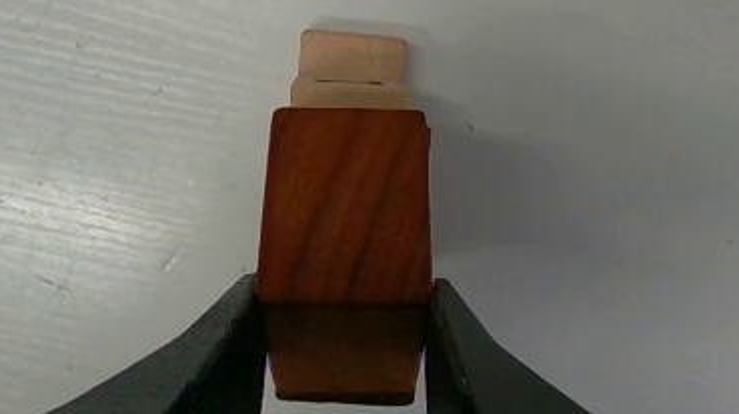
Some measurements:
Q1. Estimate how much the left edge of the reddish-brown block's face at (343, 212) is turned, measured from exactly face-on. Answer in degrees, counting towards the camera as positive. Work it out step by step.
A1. Normal (right, down, forward): x=0.09, y=-0.40, z=-0.91
Result: 3

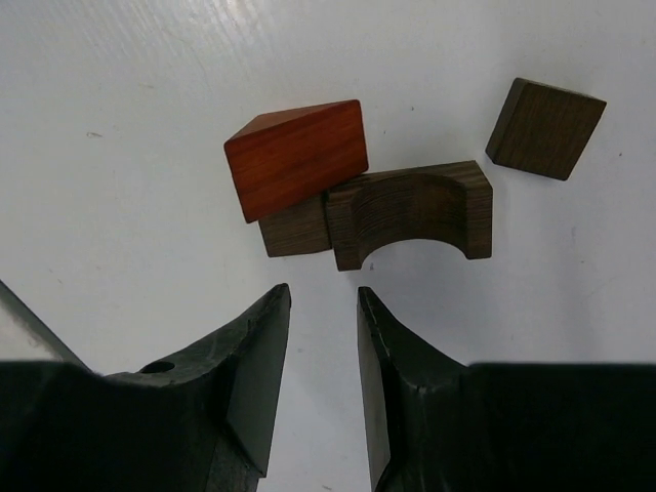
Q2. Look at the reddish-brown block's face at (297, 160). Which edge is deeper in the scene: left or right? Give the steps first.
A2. Normal (right, down, forward): x=0.60, y=0.24, z=-0.76
Result: right

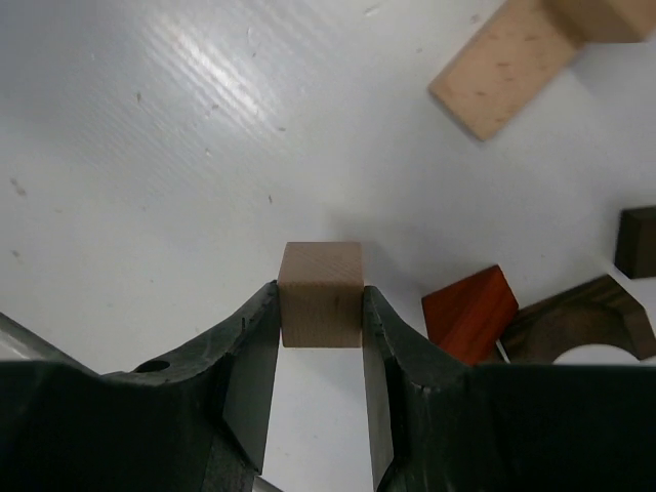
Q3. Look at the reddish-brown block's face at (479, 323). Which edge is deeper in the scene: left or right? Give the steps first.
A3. Normal (right, down, forward): x=0.51, y=-0.03, z=-0.86
Result: right

